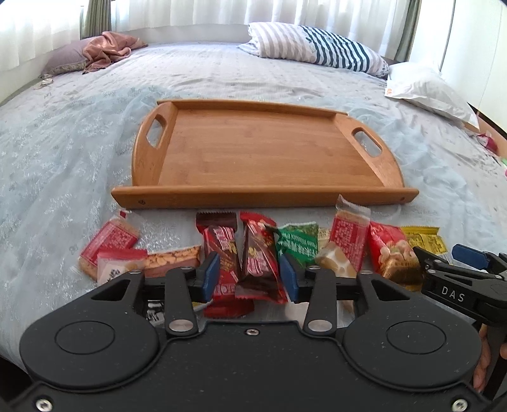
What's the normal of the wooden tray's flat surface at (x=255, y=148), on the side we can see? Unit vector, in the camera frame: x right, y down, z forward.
x=0.12, y=-0.70, z=-0.71
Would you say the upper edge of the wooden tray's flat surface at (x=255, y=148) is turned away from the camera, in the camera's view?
Yes
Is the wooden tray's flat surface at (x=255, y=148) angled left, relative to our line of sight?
No
